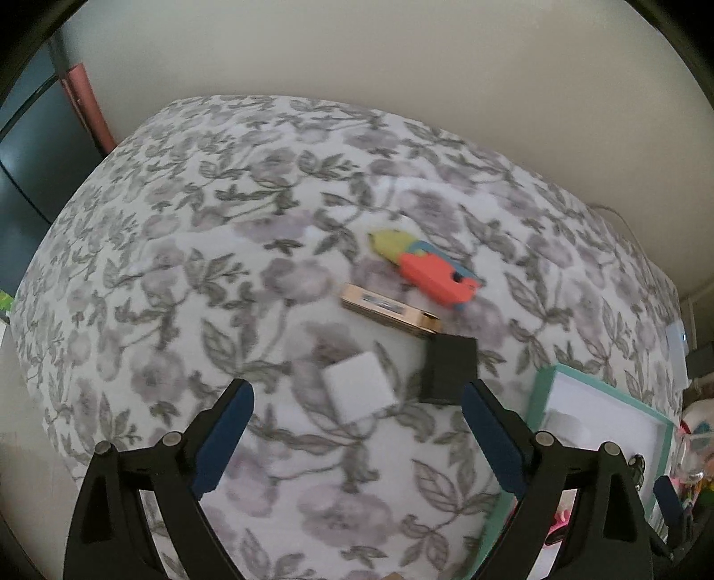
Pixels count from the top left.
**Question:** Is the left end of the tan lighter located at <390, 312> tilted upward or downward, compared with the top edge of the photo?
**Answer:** Up

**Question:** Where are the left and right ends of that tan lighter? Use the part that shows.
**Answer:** <341, 293> and <439, 331>

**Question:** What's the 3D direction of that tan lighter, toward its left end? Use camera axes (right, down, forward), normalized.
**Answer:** [-0.93, -0.35, 0.14]

